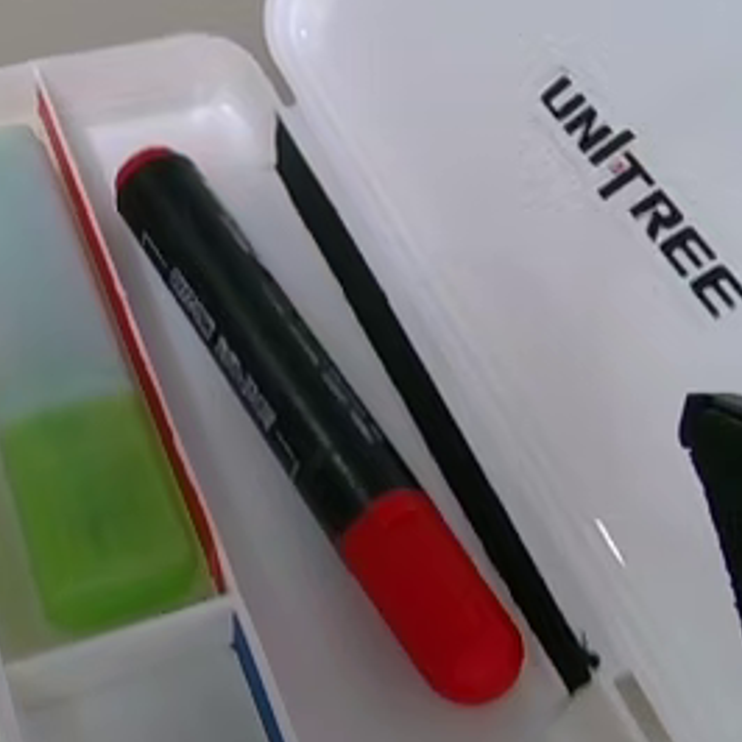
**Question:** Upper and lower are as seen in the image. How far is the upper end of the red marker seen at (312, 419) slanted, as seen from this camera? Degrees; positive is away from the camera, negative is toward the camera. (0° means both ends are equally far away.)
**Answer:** 28

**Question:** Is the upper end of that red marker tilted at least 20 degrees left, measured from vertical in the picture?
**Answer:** yes

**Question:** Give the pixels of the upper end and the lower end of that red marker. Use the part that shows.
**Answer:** (137, 154) and (495, 698)

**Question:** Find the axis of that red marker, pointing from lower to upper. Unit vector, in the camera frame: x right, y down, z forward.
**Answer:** [-0.52, -0.74, 0.43]

